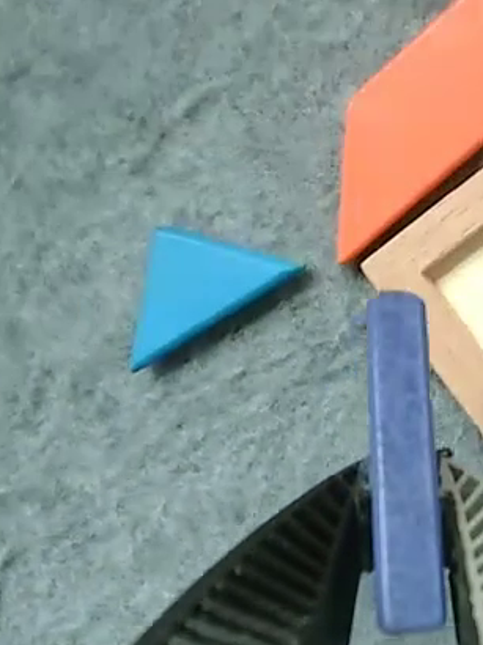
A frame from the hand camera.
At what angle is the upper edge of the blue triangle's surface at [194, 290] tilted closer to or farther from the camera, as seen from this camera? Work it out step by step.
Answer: Normal (right, down, forward): (-0.35, 0.11, -0.93)
Result: Closer by 4 degrees.
